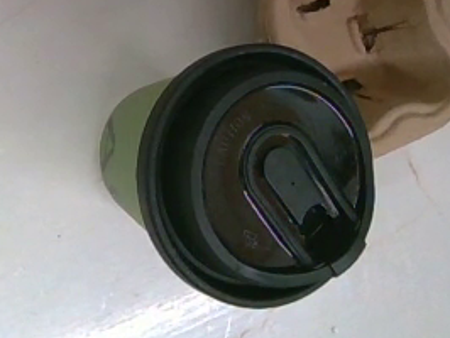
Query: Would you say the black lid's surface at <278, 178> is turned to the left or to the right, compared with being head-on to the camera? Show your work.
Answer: Normal (right, down, forward): x=0.44, y=0.04, z=-0.90
Result: Right
